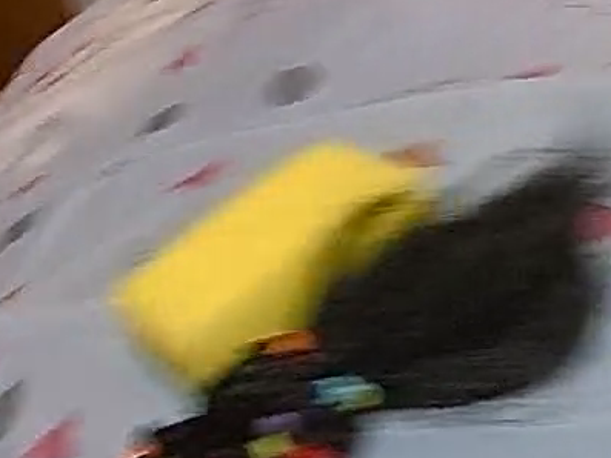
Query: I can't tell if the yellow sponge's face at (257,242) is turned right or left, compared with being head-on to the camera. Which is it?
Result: left
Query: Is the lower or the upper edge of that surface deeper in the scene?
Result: upper
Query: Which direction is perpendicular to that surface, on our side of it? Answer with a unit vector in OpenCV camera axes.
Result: (-0.38, -0.79, -0.49)
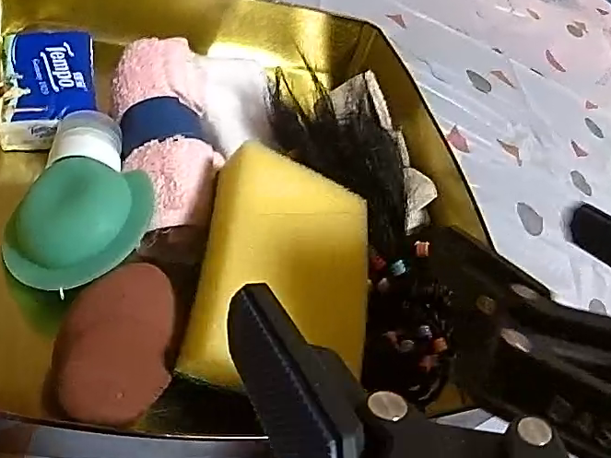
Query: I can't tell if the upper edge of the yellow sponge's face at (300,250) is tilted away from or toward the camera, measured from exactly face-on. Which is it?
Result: away
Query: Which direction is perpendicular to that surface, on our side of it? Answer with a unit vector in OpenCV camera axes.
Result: (0.55, -0.45, -0.71)
